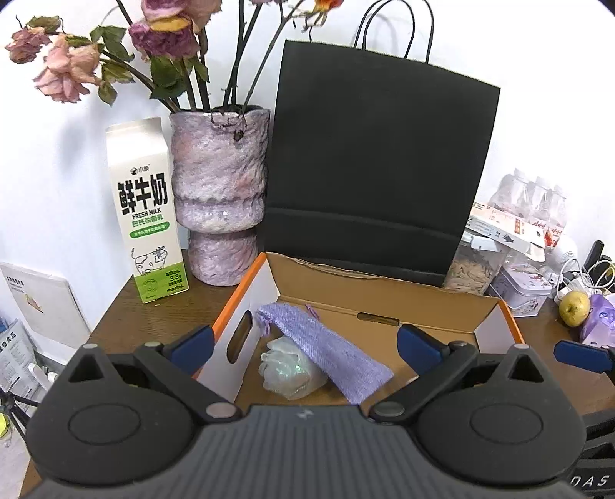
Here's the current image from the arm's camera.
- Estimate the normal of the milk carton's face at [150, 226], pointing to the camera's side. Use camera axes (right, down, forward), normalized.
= x=0.59, y=0.46, z=-0.67
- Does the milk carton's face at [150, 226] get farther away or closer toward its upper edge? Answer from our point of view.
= closer
